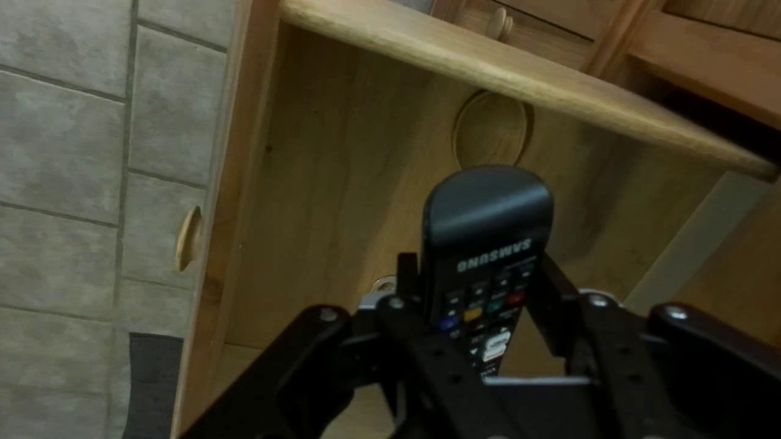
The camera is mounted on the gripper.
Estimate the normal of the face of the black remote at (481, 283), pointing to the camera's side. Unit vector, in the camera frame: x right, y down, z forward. [0.30, 0.64, -0.71]
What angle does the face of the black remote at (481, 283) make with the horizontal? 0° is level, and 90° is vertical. 14°
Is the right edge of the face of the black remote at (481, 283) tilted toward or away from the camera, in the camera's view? away
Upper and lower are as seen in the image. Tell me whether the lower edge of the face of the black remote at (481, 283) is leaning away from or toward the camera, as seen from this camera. away
